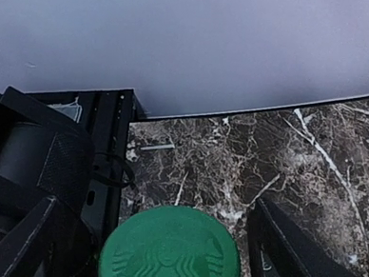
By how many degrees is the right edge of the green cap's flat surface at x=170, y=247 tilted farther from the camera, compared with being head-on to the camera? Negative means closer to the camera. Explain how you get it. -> Normal (right, down, forward): (0.00, -0.59, -0.81)
Result: -1
